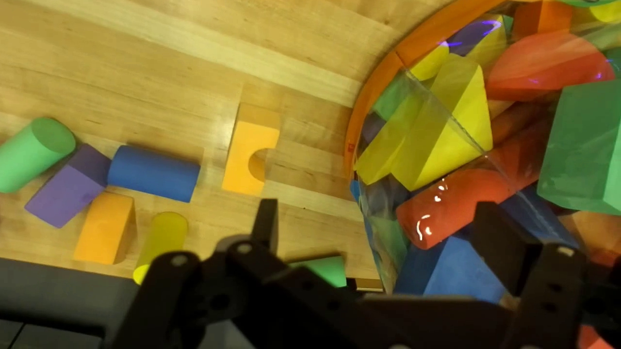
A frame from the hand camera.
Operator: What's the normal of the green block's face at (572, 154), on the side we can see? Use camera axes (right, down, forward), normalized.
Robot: [-0.85, -0.31, -0.43]
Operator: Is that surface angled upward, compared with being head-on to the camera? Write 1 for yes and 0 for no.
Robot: 1
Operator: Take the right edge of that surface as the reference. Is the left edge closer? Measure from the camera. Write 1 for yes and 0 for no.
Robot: 0
